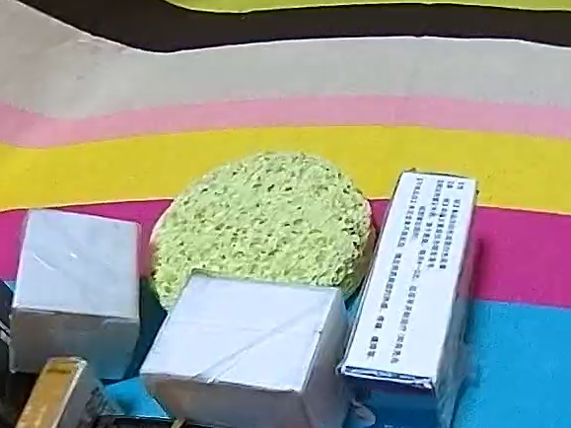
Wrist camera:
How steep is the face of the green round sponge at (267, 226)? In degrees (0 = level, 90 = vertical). 1 deg
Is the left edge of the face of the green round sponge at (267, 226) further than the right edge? yes
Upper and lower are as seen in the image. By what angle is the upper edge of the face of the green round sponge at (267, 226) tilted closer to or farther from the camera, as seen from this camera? 44 deg farther
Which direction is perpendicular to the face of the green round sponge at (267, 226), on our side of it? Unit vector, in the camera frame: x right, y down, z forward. (-0.23, -0.68, -0.70)
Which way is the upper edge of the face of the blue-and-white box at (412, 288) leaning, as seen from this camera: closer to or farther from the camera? farther
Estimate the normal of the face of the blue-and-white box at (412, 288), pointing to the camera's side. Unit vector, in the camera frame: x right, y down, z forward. (-0.21, -0.68, -0.70)
